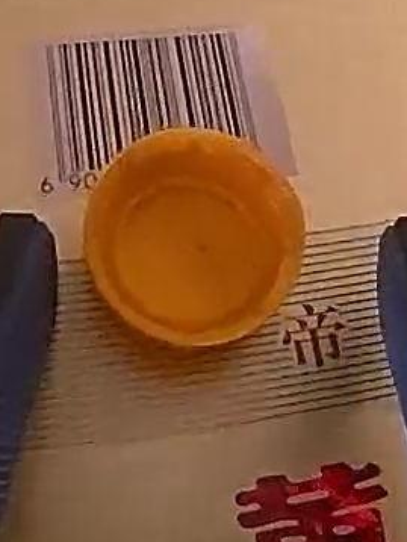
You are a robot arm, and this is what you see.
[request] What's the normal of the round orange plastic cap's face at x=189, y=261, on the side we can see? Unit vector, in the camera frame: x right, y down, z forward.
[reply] [0.15, -0.12, -0.98]
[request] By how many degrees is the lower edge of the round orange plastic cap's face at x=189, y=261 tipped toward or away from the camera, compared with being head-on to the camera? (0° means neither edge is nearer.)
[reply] Toward the camera by 8 deg.
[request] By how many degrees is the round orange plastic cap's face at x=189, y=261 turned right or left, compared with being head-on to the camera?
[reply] Right by 8 deg.
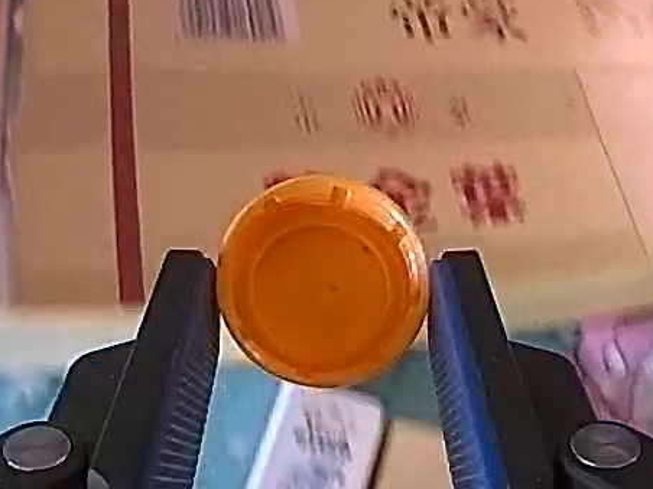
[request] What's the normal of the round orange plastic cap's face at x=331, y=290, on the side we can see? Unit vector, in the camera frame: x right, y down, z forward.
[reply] [0.08, -0.06, -1.00]
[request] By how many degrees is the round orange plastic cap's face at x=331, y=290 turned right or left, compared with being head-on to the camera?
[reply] Right by 5 deg.
